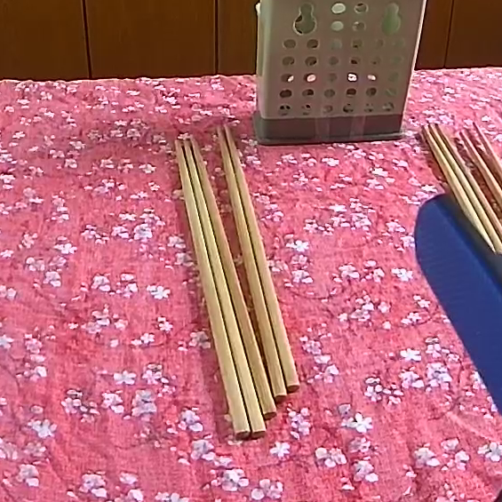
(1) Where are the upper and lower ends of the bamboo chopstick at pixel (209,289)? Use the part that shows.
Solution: (177,139) and (242,436)
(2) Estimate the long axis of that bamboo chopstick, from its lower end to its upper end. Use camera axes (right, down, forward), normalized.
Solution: (-0.22, -0.66, 0.72)
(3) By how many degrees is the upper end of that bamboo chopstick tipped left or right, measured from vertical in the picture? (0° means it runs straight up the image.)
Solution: Left by 12°.
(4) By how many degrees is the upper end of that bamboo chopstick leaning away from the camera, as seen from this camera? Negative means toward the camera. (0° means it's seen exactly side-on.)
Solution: 47
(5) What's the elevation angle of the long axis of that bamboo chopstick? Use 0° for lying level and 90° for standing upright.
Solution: 0°.
